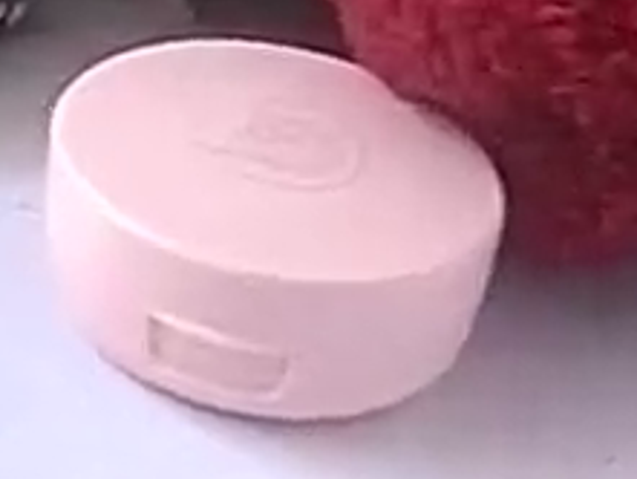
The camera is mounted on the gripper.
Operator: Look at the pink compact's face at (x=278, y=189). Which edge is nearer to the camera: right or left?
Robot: Left
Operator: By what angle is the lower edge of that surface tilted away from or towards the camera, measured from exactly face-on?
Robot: Towards by 54 deg
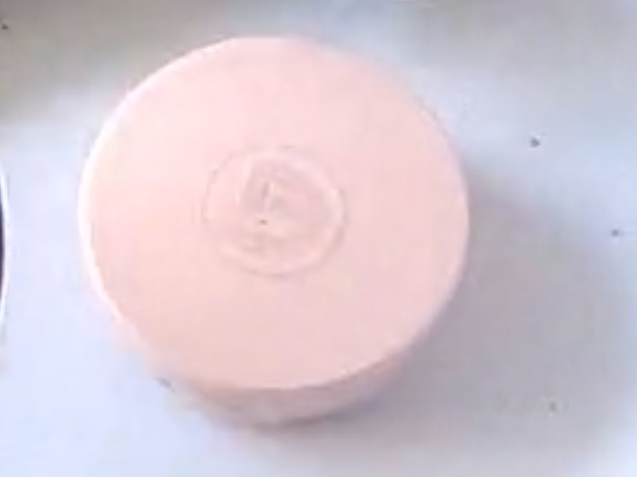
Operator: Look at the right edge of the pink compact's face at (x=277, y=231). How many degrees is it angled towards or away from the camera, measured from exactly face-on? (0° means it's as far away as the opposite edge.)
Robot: Towards by 2 deg
